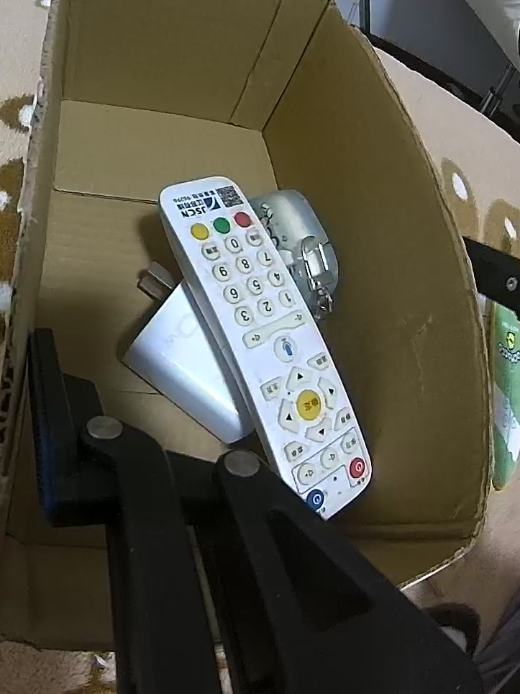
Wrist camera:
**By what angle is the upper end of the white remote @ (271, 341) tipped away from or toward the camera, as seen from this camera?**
Away by 6°

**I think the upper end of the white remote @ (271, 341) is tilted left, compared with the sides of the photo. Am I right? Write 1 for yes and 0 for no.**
1

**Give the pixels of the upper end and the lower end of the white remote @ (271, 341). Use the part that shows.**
(177, 179) and (342, 509)

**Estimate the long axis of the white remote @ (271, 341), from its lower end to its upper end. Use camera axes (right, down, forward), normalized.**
[-0.48, -0.87, 0.08]

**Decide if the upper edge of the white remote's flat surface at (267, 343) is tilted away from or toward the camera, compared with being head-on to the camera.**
Away

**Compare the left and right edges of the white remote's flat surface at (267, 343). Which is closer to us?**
Left

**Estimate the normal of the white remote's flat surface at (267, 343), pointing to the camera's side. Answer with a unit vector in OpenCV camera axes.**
[0.42, -0.31, -0.85]

